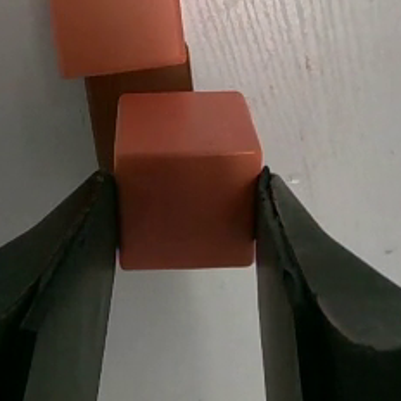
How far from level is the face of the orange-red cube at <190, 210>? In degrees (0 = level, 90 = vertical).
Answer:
12 deg.
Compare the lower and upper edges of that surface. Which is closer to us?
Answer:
Upper.
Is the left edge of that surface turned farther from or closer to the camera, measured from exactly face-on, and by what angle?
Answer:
Closer by 6 deg.
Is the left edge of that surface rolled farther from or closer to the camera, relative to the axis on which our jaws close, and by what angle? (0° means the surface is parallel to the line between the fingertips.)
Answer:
Closer by 7 deg.
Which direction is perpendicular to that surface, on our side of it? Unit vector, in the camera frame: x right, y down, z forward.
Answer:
[0.10, 0.57, -0.82]
